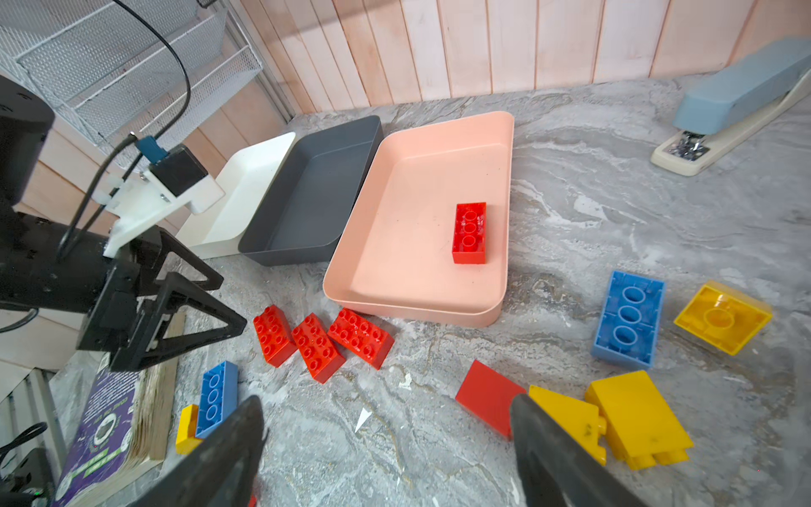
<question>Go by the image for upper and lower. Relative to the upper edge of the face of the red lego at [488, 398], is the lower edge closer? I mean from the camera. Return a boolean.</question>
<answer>true</answer>
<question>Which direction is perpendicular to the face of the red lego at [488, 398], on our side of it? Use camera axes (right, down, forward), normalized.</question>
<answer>[-0.31, -0.58, -0.75]</answer>
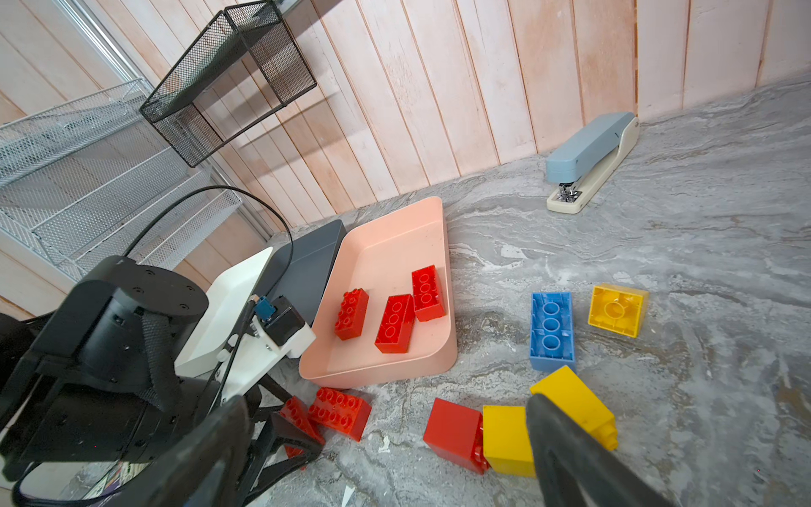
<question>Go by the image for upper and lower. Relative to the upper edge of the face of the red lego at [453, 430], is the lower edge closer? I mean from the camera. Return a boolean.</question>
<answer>true</answer>
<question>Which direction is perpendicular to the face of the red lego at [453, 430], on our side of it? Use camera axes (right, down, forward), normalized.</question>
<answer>[-0.43, -0.71, -0.56]</answer>
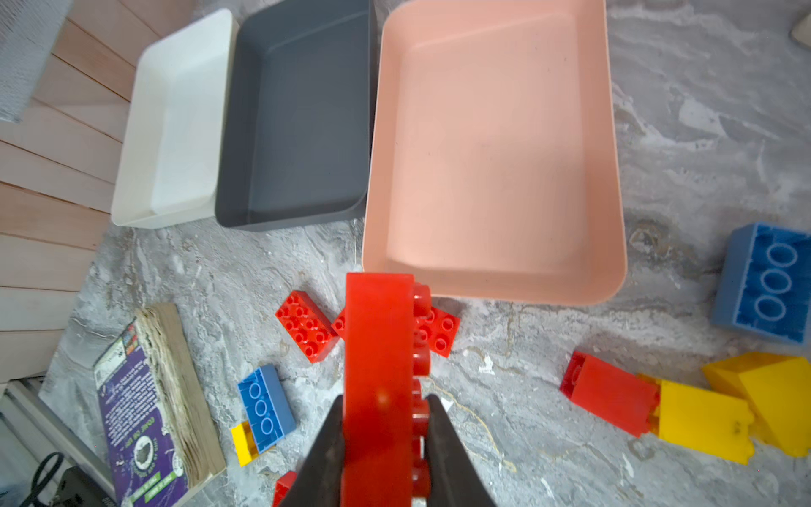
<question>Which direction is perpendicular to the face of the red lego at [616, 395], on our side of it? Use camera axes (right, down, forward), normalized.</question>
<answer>[-0.27, -0.19, -0.94]</answer>
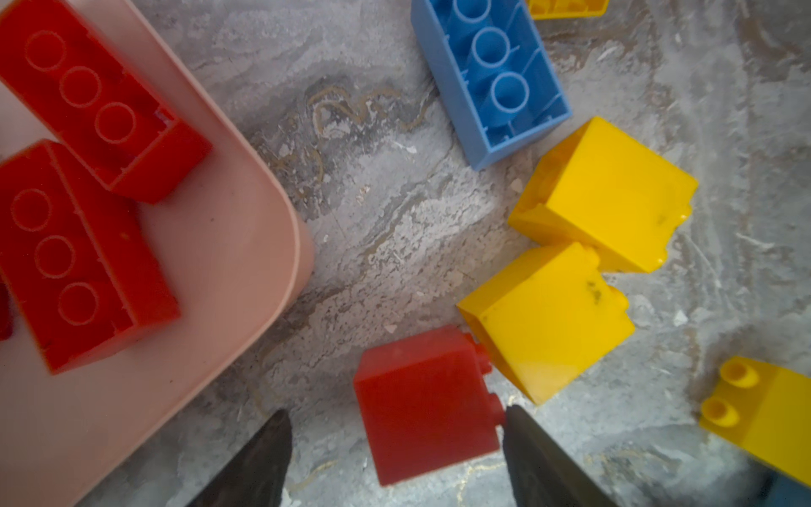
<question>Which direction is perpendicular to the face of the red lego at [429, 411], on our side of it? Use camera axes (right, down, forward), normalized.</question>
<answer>[0.03, -0.05, -1.00]</answer>
